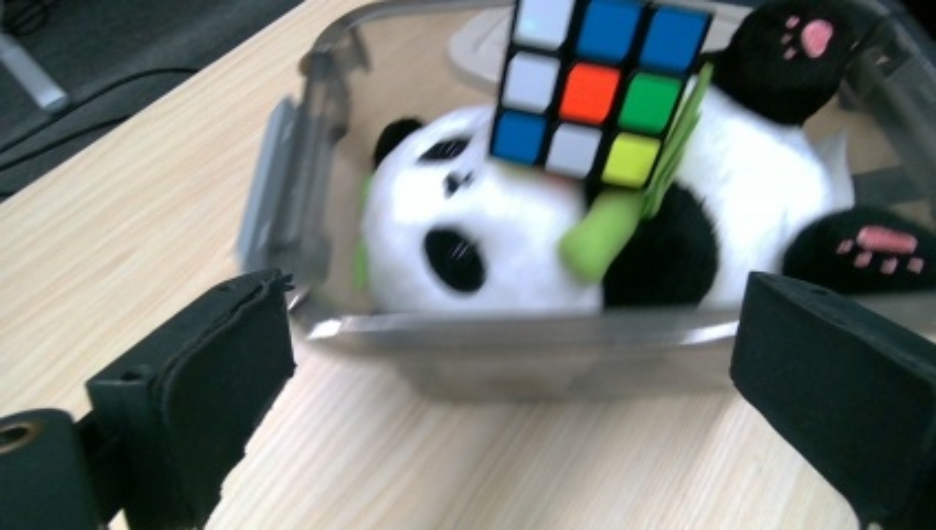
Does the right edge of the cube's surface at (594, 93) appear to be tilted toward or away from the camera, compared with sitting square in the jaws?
Toward
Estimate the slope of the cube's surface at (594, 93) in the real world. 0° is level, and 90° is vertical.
57°
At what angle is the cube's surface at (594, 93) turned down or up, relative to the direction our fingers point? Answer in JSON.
{"direction": "down", "degrees": 9}
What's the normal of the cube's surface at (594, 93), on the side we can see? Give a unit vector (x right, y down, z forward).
(-0.24, 0.44, -0.87)
